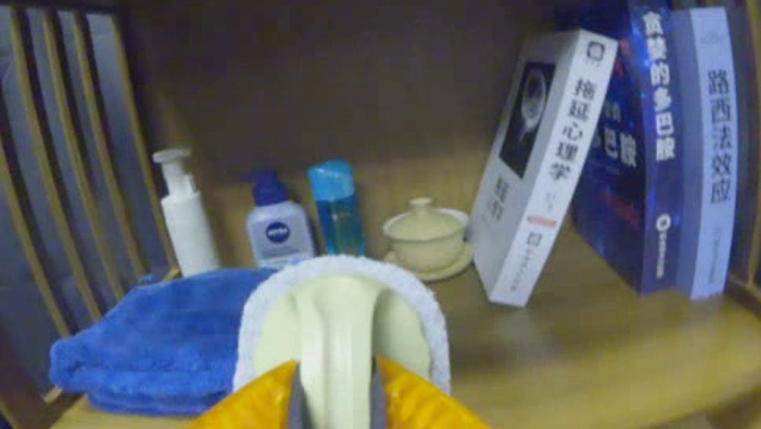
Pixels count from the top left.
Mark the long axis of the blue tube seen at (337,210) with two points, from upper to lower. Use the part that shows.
(327,161) and (347,259)
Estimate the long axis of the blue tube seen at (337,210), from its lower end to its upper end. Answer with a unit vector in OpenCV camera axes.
[-0.13, -0.90, -0.42]
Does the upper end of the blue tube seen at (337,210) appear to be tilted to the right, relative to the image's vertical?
No.
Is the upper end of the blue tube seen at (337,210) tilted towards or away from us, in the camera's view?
Towards.
